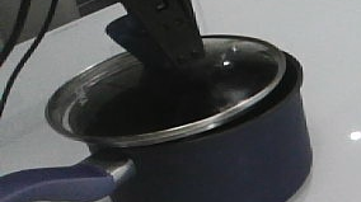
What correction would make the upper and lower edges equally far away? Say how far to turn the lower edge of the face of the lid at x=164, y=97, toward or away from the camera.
turn it away from the camera by 63°
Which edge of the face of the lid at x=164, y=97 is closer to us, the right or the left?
right
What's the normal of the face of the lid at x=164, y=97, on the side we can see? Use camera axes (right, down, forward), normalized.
x=-0.24, y=-0.86, z=-0.45
